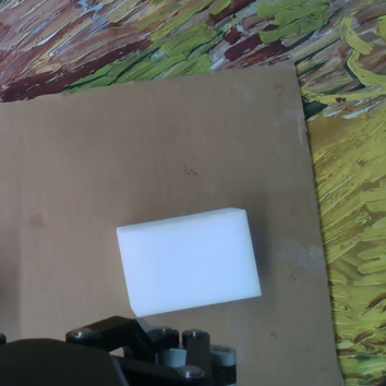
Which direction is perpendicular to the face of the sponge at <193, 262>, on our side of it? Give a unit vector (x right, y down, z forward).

(0.23, -0.02, -0.97)

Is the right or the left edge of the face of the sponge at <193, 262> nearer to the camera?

Left

